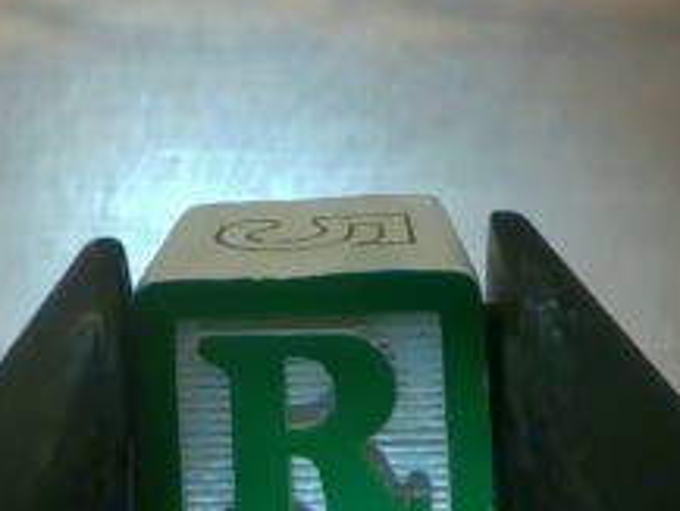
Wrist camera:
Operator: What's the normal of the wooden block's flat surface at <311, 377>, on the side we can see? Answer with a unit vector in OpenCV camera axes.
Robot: [0.01, 0.23, -0.97]
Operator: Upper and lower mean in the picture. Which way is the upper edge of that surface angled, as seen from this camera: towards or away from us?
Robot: towards
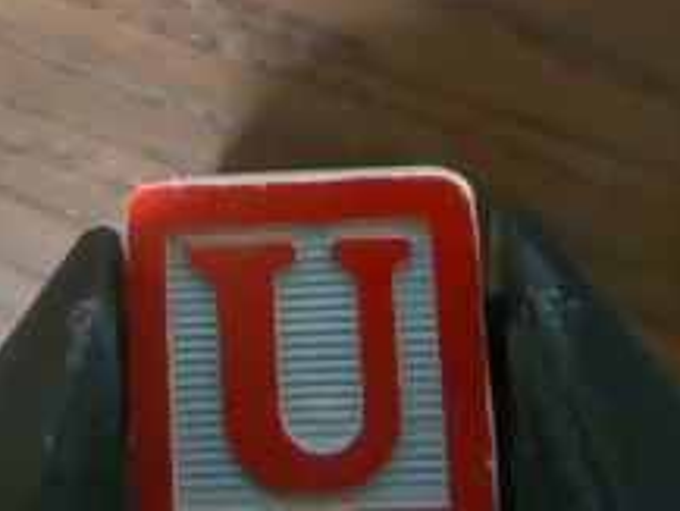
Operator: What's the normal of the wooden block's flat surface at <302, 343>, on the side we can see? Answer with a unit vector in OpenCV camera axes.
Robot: [0.01, 0.01, -1.00]
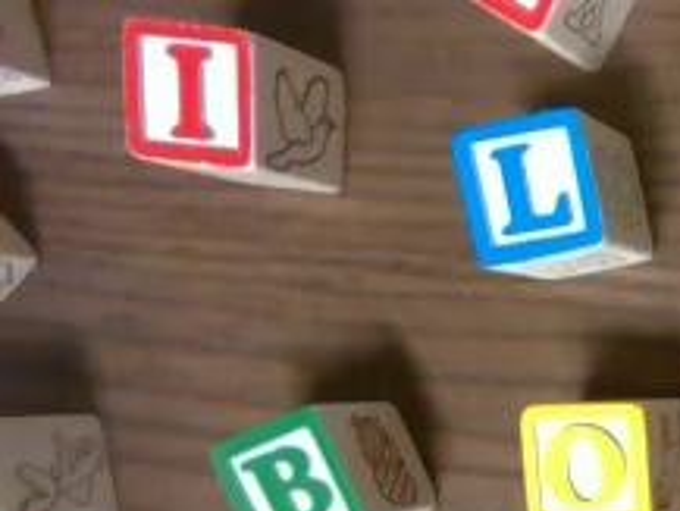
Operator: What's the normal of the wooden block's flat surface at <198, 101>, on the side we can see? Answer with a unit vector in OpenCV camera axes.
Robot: [-0.58, -0.07, -0.81]
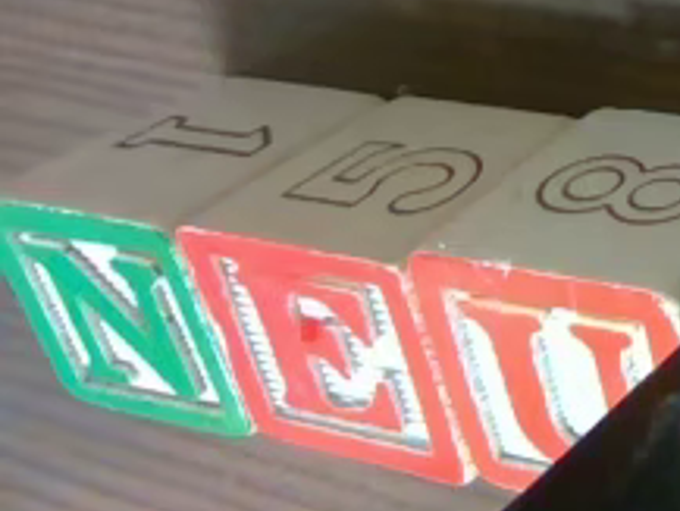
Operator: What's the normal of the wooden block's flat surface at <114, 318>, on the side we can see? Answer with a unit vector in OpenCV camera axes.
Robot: [-0.65, 0.53, -0.54]
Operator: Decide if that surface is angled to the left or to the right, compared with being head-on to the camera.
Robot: left
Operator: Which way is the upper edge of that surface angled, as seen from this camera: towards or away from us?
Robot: towards
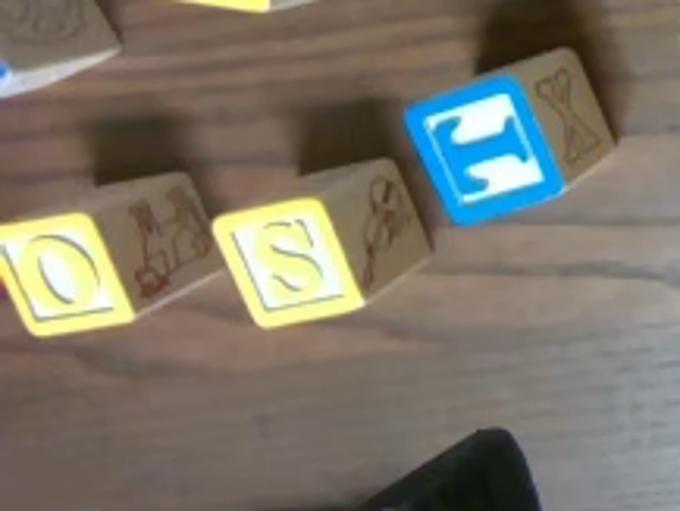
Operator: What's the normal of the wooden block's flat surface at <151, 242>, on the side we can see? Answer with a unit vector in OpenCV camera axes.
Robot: [0.76, -0.11, -0.64]
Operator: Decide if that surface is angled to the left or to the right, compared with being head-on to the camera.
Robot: right
